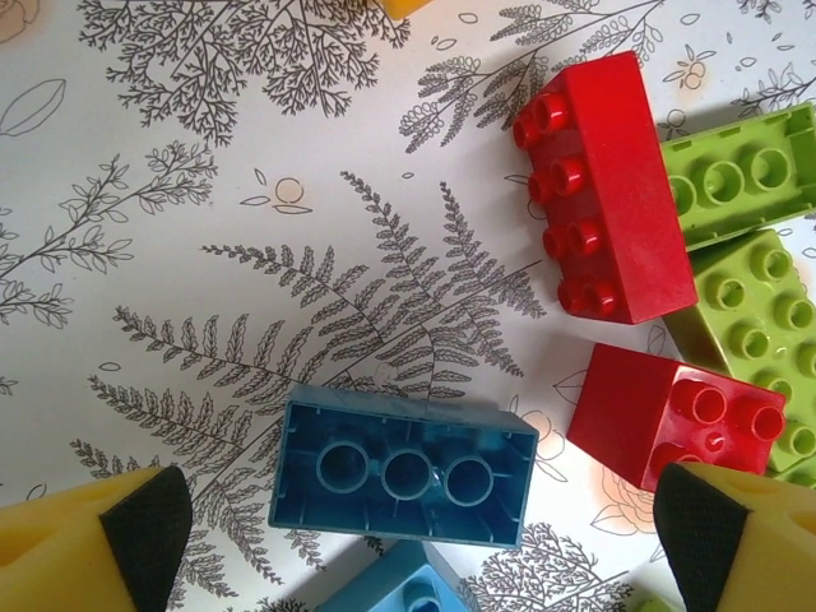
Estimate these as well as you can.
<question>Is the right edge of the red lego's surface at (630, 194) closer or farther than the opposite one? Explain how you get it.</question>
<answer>Normal (right, down, forward): (0.10, 0.05, -0.99)
Result: Farther.</answer>
